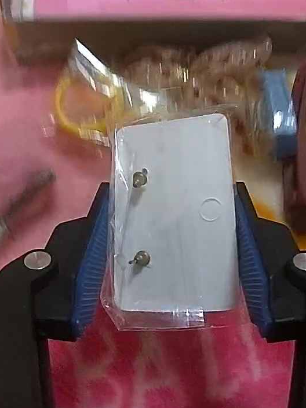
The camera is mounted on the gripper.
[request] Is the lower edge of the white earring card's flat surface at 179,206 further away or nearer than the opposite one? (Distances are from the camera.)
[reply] nearer
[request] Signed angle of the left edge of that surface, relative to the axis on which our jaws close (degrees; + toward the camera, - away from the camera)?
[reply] -1
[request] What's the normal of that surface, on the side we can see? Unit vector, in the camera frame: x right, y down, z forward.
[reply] x=-0.04, y=-0.31, z=-0.95
